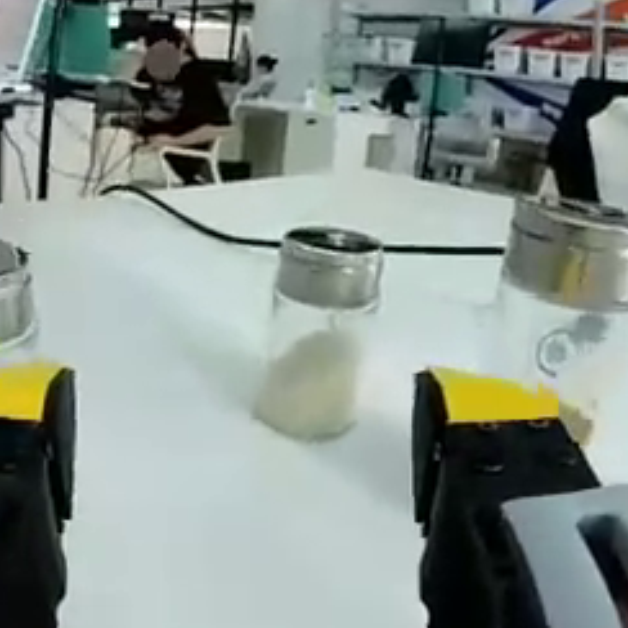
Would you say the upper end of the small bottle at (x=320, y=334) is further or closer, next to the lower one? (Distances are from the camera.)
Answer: closer
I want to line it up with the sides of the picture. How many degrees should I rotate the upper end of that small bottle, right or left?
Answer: turn it left by 10 deg
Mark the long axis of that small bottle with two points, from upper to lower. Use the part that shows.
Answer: (x=337, y=228) and (x=301, y=439)
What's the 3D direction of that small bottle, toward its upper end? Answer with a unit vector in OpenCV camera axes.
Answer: x=0.14, y=-0.92, z=-0.37
